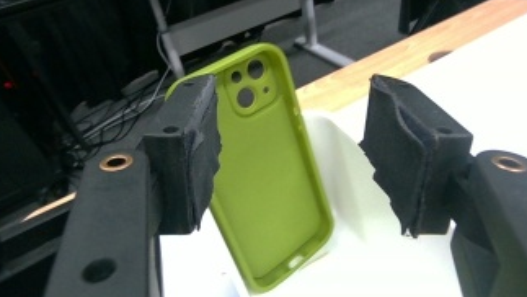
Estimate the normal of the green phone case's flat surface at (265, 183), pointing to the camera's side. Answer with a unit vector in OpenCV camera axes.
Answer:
[0.55, 0.21, -0.80]
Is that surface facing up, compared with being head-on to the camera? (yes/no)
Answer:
No
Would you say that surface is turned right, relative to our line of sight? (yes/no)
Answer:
Yes
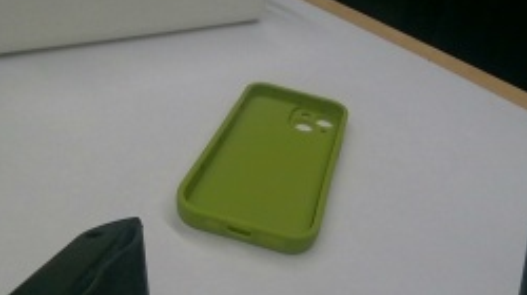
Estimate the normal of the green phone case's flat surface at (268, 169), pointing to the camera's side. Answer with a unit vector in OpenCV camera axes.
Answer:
[0.15, -0.81, -0.56]
